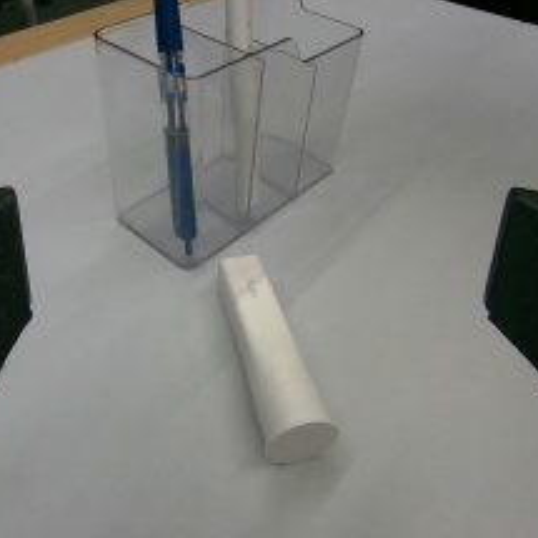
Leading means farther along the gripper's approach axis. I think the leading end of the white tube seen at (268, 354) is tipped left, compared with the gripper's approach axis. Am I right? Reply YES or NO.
YES
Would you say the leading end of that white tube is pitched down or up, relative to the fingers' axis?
up
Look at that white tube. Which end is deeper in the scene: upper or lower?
upper
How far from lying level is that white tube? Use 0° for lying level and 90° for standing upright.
4°
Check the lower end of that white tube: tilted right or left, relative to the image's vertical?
right
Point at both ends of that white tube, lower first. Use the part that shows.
(309, 459) and (231, 257)
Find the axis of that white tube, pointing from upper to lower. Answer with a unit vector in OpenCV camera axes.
(0.30, 0.66, -0.69)
